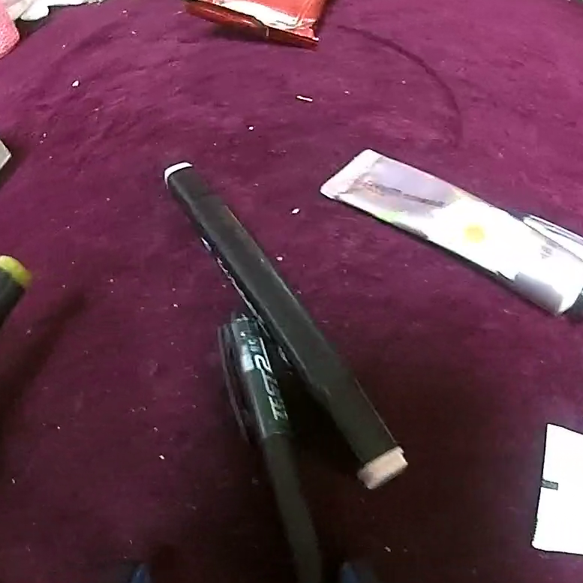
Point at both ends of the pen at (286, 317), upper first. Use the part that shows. (168, 167) and (392, 477)
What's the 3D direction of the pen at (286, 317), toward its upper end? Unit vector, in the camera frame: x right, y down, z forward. (-0.51, -0.68, 0.52)
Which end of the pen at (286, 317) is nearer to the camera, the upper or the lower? Lower.
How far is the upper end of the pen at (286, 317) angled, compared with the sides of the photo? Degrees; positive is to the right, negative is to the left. -36
